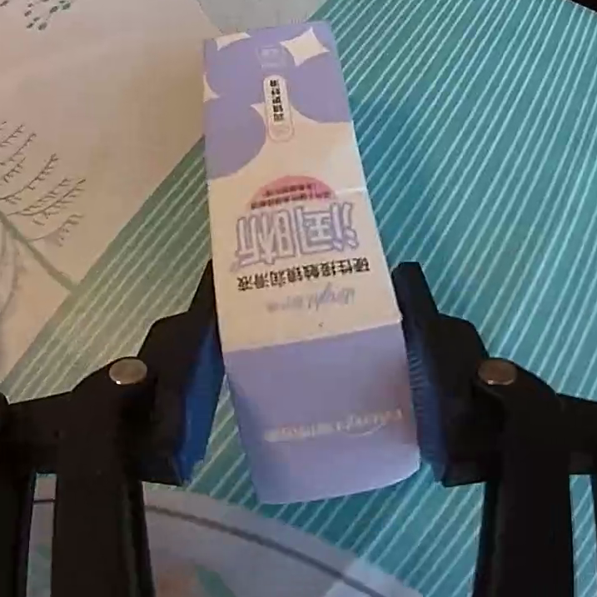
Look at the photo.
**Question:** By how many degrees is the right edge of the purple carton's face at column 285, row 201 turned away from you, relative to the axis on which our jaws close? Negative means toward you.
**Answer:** -6

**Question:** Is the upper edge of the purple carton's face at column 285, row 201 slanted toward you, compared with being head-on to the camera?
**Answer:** No

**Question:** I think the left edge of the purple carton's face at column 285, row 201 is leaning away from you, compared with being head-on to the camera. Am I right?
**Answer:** Yes

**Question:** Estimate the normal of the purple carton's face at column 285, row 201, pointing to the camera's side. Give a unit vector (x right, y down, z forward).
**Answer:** x=-0.13, y=-0.30, z=-0.94

